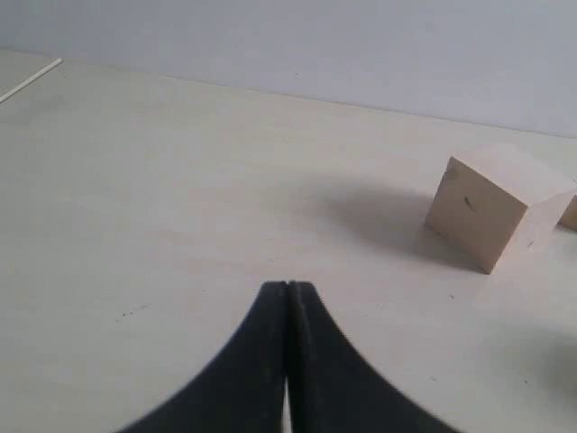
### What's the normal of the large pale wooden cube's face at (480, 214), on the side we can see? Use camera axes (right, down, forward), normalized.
(-0.87, 0.24, -0.44)

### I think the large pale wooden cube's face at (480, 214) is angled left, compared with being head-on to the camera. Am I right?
Yep

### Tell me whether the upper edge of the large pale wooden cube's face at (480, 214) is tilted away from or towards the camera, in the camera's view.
Towards

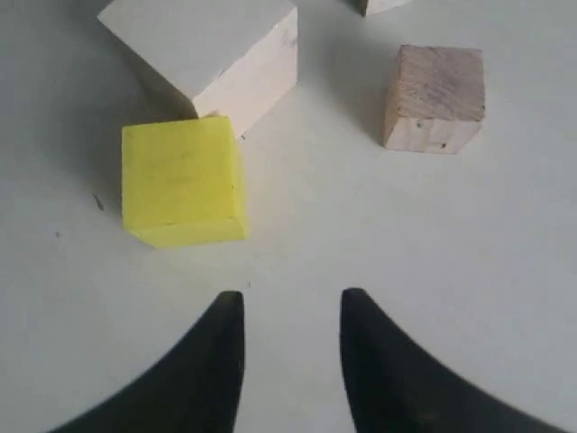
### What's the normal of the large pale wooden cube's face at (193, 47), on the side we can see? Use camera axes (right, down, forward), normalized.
(-0.03, -0.23, -0.97)

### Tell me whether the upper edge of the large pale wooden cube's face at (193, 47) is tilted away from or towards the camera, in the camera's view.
Away

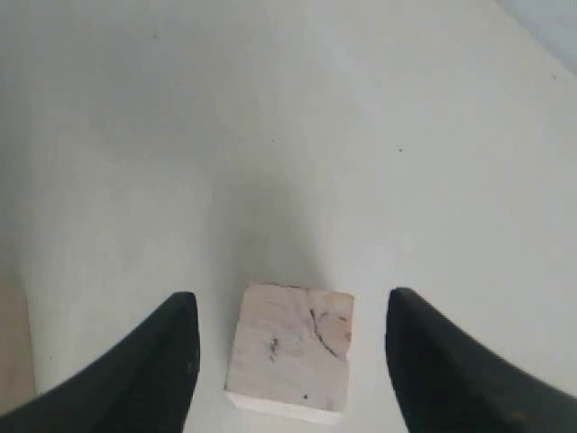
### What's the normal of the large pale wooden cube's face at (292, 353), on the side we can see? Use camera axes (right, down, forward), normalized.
(-0.03, -0.49, -0.87)

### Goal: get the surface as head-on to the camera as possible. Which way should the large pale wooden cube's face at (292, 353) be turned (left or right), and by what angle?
Turn it 1 degree right

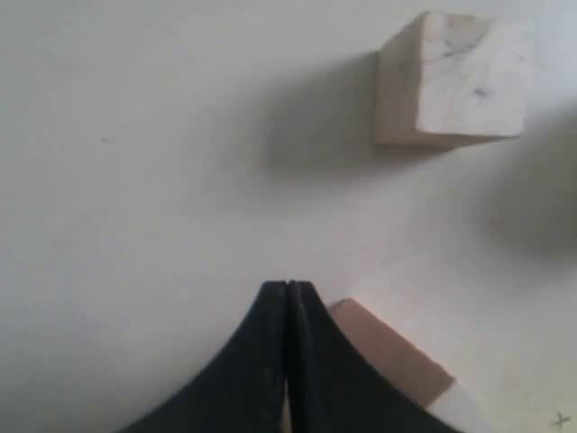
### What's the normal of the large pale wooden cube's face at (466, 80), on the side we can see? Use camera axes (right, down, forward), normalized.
(0.17, 0.05, -0.98)

